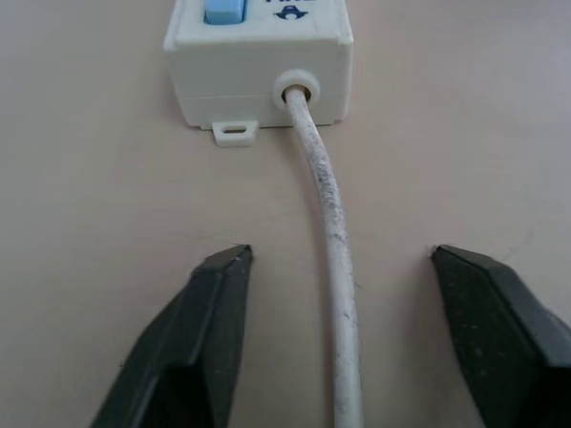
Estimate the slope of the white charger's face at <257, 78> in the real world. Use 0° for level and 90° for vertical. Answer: 83 degrees
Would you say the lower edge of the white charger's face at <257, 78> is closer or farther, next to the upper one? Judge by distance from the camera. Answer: Farther
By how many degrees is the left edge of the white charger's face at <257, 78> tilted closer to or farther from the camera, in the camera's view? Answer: Farther by 4 degrees
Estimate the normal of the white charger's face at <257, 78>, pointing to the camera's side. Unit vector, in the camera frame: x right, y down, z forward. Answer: (-0.01, 0.75, -0.66)
